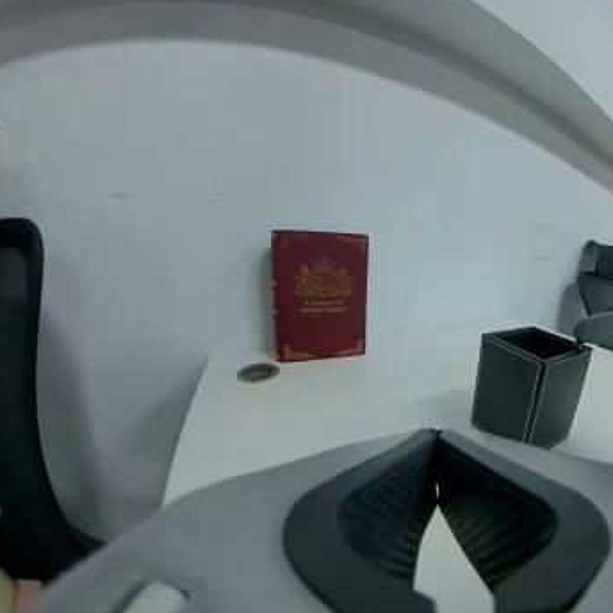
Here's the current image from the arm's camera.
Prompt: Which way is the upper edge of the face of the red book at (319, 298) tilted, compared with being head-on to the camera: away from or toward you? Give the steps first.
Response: Normal (right, down, forward): [0.04, 0.20, -0.98]
Result: Toward.

